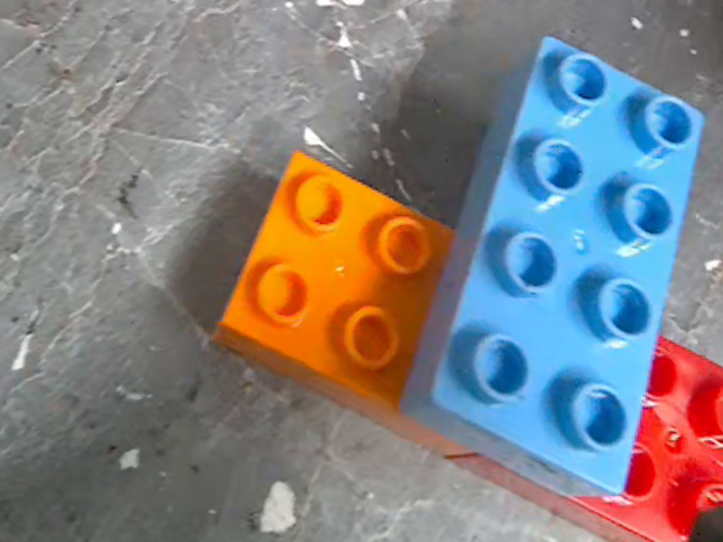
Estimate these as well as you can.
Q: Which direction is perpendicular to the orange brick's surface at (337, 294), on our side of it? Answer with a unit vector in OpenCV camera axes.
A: (0.25, -0.19, -0.95)
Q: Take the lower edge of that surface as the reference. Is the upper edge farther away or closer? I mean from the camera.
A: farther away
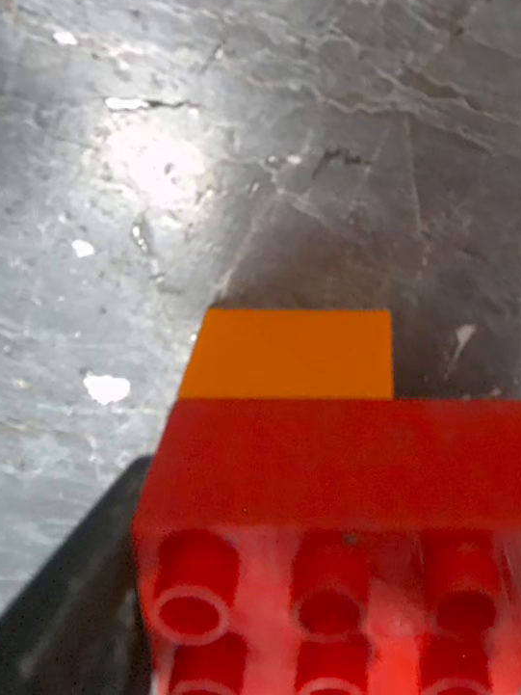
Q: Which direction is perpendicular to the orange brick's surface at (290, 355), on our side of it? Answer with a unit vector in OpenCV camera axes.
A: (-0.08, -0.65, -0.75)
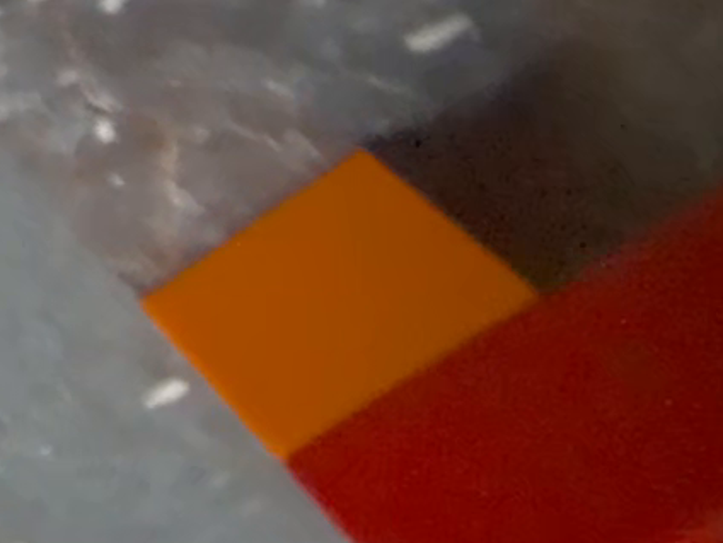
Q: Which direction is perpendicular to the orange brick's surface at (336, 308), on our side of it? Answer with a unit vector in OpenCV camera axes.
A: (-0.21, -0.31, -0.93)
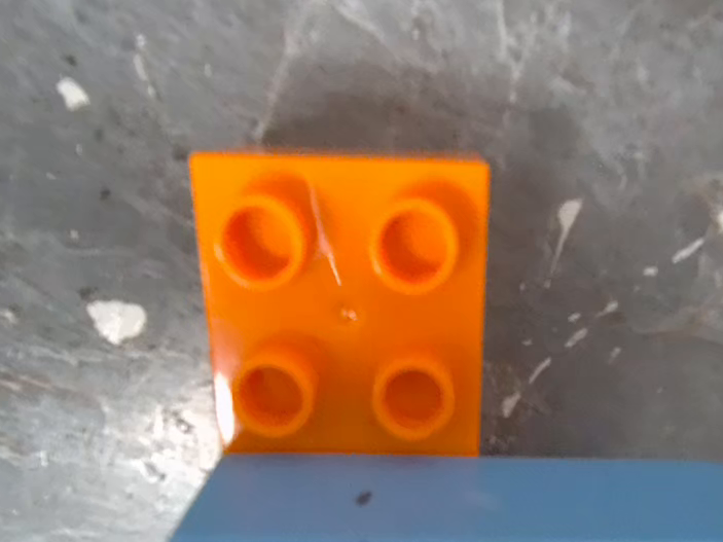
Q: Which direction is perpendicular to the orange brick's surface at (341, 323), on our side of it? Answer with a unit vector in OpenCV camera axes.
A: (-0.15, 0.20, -0.97)
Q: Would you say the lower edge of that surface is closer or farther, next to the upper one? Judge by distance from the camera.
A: farther
